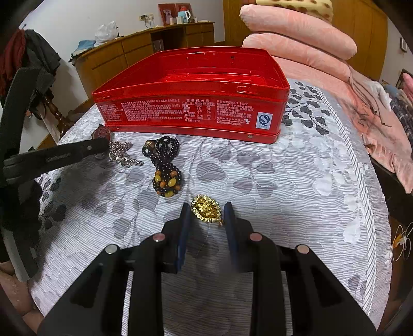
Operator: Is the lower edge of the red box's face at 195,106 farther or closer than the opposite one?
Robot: Farther
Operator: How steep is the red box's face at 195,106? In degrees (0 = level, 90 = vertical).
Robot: 89 degrees
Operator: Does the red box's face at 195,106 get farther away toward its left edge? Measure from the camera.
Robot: Yes
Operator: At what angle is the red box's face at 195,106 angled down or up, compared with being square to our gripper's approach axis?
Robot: 38 degrees down
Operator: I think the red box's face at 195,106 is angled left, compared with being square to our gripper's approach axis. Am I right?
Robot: Yes
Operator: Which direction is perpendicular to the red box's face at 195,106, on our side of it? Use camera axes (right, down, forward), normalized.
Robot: (-0.21, 0.77, -0.60)
